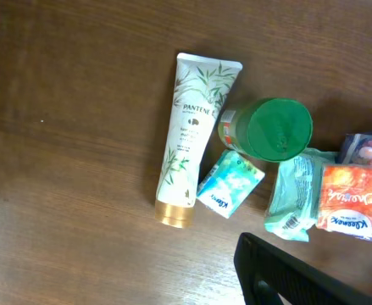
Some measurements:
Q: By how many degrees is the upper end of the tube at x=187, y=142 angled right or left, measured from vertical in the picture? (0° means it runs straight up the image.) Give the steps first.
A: Ends: upper x=208, y=56; lower x=167, y=224
Result: 14° right
